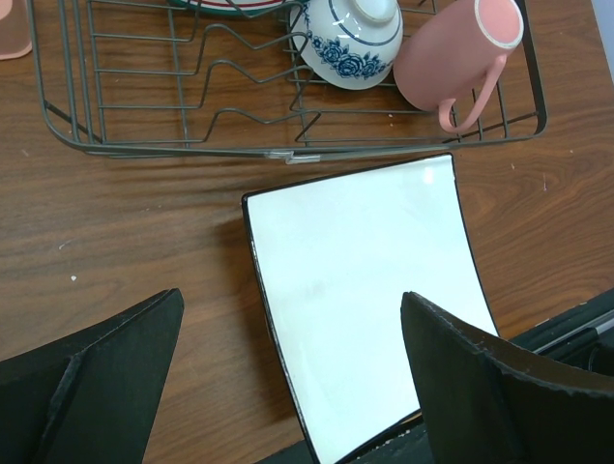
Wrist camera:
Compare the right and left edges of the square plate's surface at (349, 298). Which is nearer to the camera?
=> the left edge
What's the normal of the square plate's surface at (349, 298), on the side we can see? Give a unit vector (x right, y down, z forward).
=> [0.39, -0.11, -0.91]
